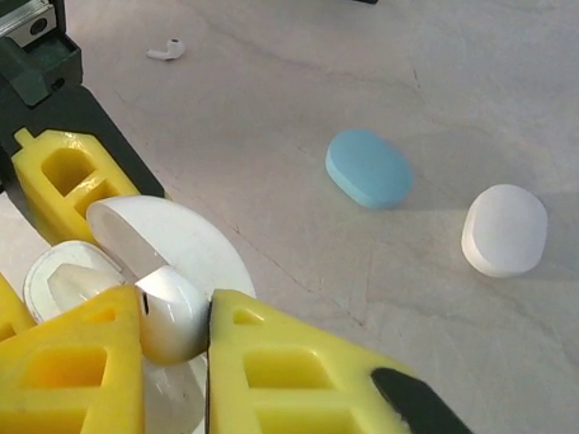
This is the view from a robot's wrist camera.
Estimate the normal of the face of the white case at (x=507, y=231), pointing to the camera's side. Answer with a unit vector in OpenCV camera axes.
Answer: [0.10, -0.31, -0.95]
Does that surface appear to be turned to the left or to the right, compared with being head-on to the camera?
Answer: to the right
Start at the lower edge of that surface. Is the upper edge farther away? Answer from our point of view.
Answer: yes
